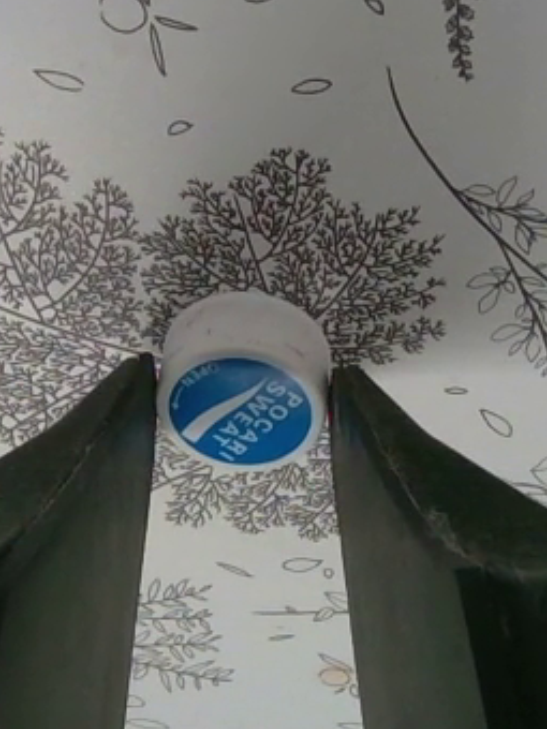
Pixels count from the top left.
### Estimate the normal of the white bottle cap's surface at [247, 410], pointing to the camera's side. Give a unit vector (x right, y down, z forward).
(-0.02, 0.61, -0.79)

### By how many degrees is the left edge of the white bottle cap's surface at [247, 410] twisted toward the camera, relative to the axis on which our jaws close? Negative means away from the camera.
-2

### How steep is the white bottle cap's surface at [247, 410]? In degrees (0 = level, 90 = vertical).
3 degrees

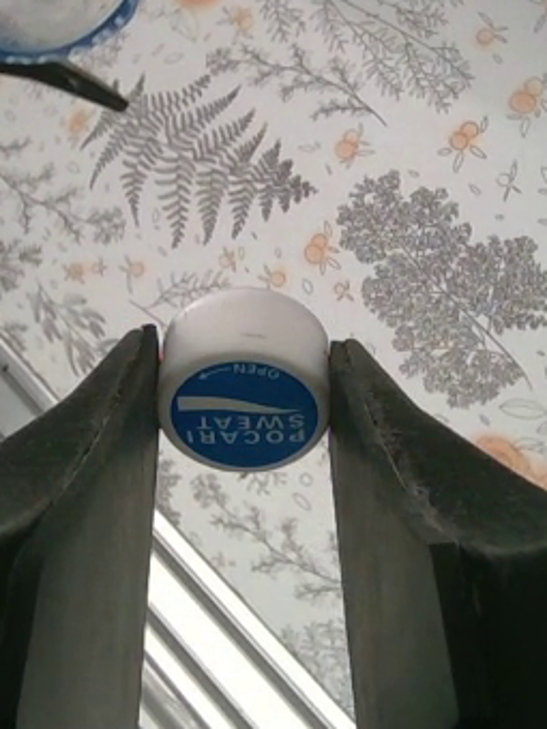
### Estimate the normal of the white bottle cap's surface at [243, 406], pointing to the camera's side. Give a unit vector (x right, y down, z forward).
(0.03, 0.55, -0.83)

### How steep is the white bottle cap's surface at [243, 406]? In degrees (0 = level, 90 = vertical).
44 degrees

